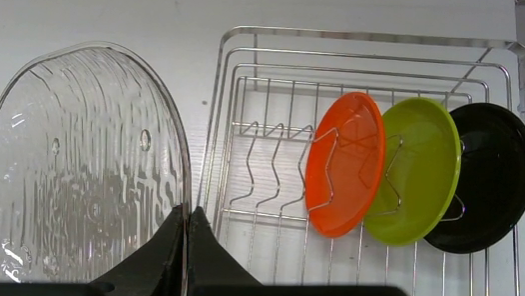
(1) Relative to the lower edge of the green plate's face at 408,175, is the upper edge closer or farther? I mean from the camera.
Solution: farther
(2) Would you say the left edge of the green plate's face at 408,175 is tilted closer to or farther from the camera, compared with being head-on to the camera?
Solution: farther
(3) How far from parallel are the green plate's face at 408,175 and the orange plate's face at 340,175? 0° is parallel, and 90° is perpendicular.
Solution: 6°
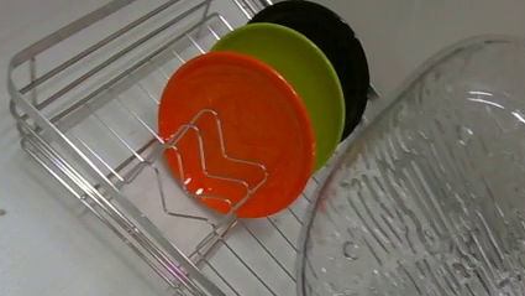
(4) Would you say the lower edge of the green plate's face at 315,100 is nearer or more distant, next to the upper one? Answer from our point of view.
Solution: more distant
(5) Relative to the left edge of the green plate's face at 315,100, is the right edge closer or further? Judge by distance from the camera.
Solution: closer
